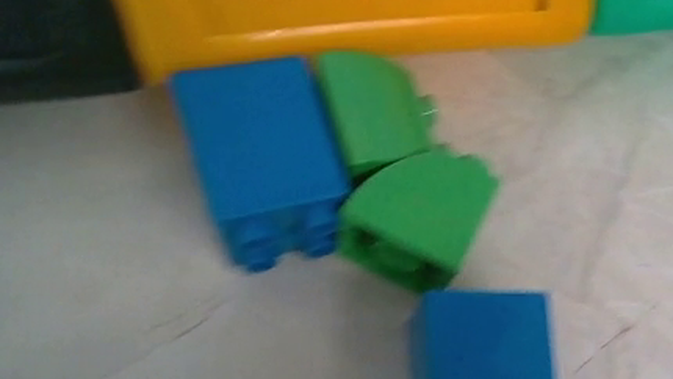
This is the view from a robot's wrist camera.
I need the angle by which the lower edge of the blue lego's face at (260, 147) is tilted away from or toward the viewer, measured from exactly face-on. 28° toward the viewer
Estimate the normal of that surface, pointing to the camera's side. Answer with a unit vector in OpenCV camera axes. (0.04, -0.42, -0.91)
